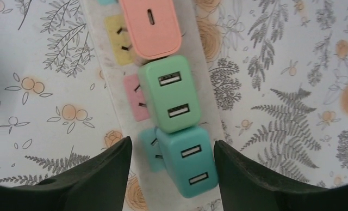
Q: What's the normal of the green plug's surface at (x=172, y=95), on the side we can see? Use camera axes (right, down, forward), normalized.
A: [0.21, 0.08, -0.97]
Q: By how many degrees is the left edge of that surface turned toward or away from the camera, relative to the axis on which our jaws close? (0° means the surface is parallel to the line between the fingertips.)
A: 13 degrees toward the camera
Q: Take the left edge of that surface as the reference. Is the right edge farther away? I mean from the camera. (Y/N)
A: Y
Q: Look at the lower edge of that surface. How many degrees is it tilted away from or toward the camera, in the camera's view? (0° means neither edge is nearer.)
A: 2 degrees away from the camera
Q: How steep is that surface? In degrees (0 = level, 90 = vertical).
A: 1 degree
